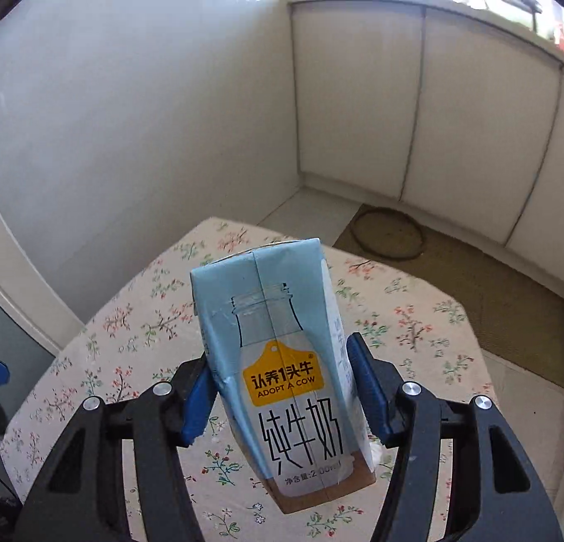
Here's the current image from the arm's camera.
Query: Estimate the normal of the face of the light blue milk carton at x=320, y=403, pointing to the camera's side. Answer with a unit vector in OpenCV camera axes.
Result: [0.02, -0.12, -0.99]
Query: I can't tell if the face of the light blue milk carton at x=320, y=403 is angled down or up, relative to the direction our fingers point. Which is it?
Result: up
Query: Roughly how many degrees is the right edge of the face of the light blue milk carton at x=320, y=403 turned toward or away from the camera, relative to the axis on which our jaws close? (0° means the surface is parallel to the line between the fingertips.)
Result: away by 2 degrees
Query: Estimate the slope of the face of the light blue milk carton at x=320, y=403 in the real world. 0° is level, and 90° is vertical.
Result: 35 degrees
